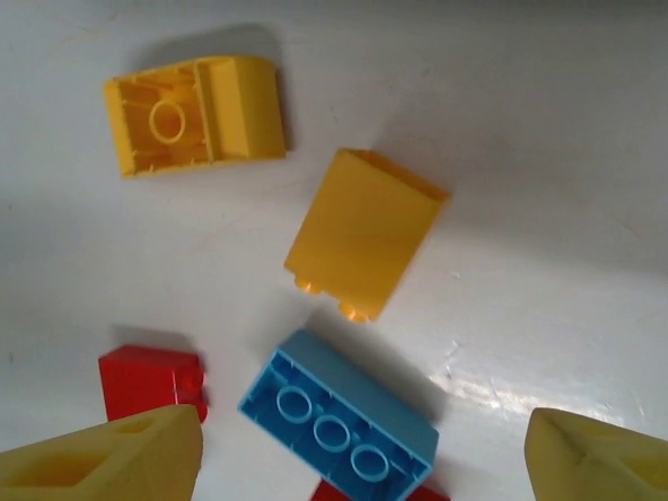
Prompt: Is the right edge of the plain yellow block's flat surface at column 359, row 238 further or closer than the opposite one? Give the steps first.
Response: Normal (right, down, forward): x=-0.34, y=0.19, z=-0.92
Result: closer

